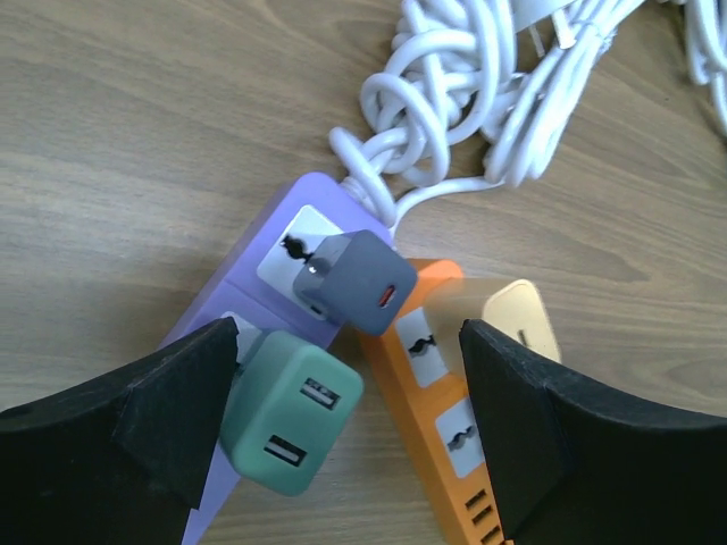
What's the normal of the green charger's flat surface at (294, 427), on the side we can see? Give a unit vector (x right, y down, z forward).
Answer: (0.39, 0.02, -0.92)
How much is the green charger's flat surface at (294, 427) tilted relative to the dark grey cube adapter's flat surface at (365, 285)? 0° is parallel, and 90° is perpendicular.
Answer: 3 degrees
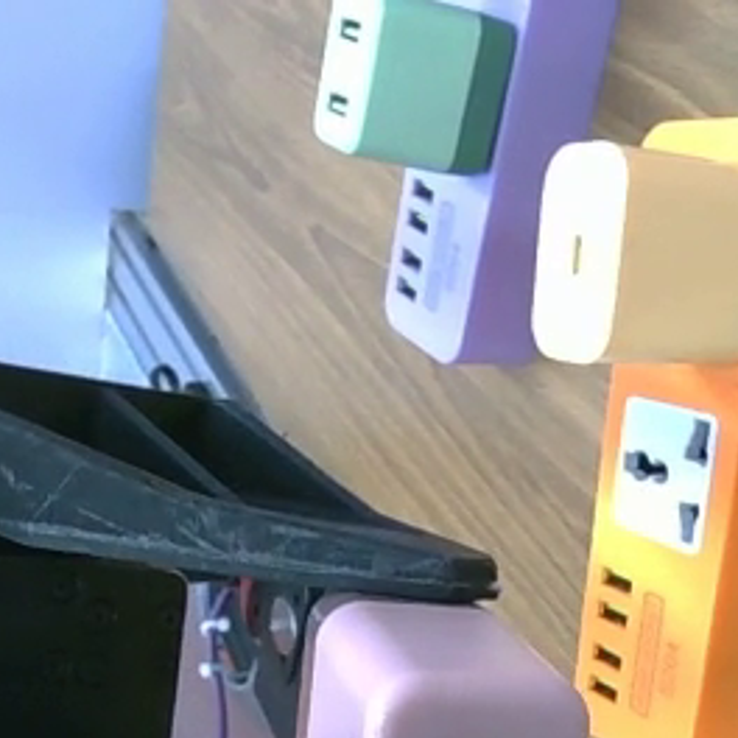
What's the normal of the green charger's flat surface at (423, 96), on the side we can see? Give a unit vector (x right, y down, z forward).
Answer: (0.43, 0.38, -0.82)
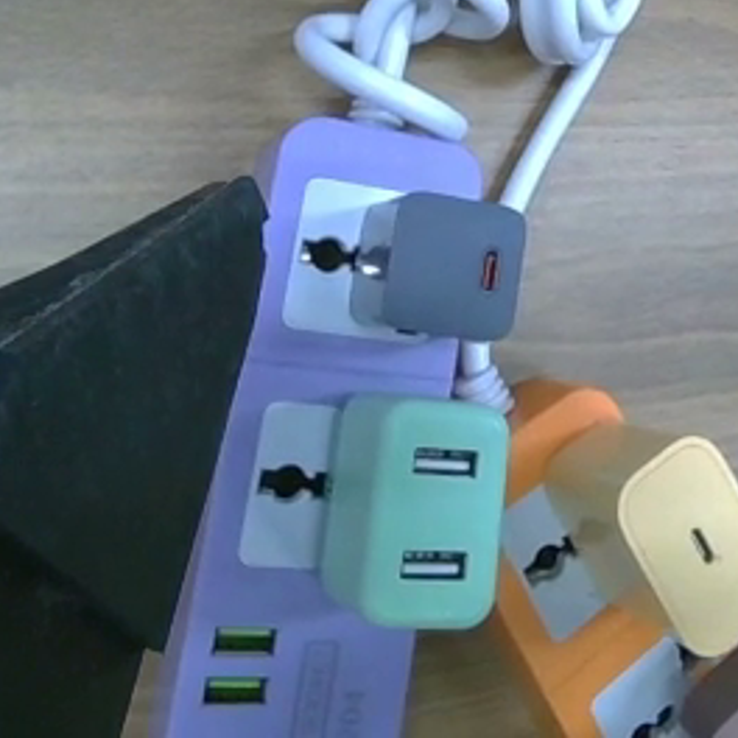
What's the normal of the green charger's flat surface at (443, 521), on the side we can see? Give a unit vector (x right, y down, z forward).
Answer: (0.19, 0.09, -0.98)
